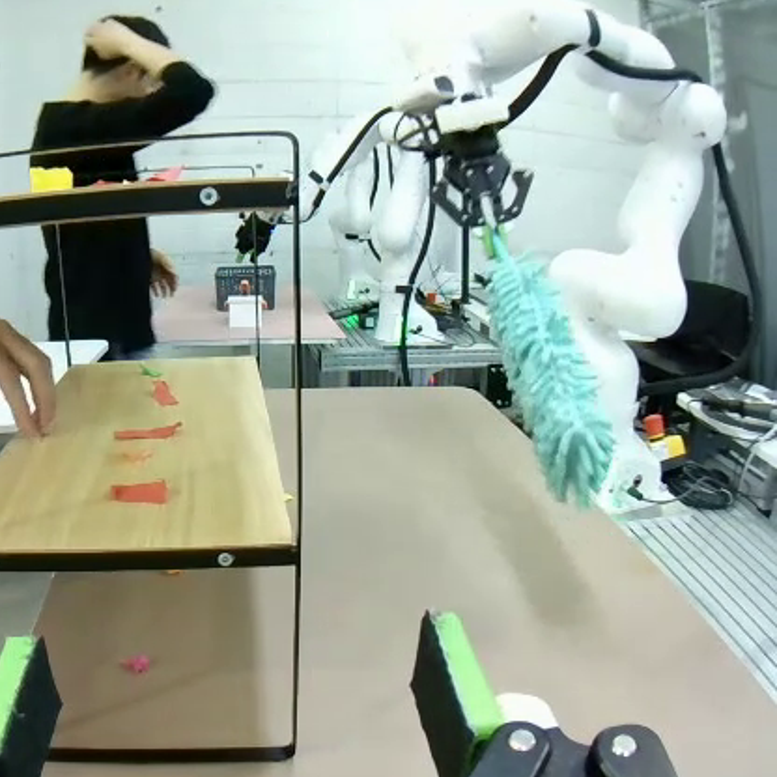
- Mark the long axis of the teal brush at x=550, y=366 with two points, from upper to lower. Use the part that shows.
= x=498, y=232 and x=593, y=503
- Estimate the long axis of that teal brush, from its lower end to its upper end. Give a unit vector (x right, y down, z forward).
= x=-0.10, y=-0.73, z=0.68
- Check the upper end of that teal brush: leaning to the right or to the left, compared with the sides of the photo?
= left
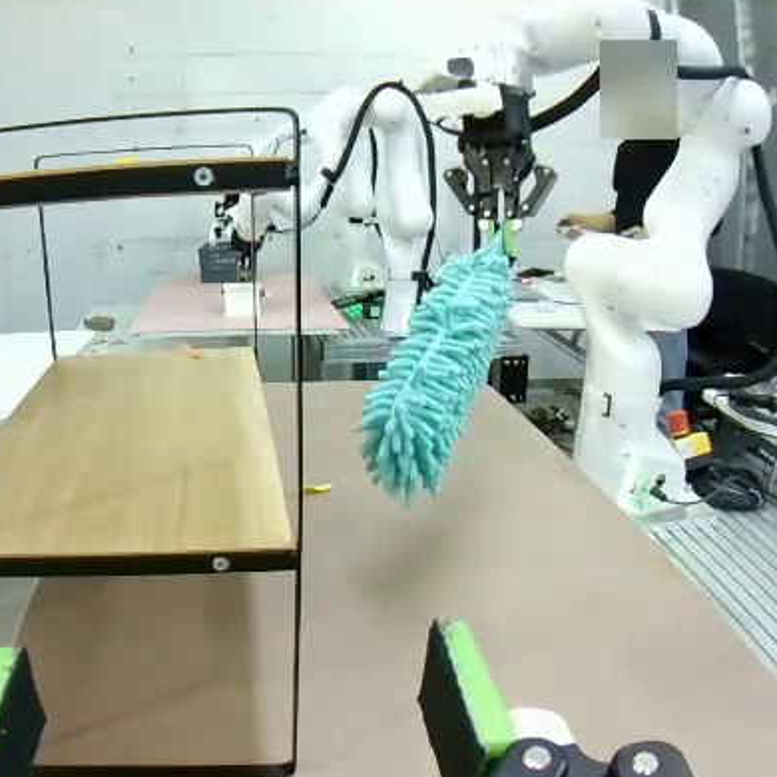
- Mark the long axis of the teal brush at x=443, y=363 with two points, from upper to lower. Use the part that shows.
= x=503, y=235 and x=378, y=489
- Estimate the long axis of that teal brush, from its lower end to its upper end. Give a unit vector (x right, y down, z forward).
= x=0.38, y=-0.69, z=0.62
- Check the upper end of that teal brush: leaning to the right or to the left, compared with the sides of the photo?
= right
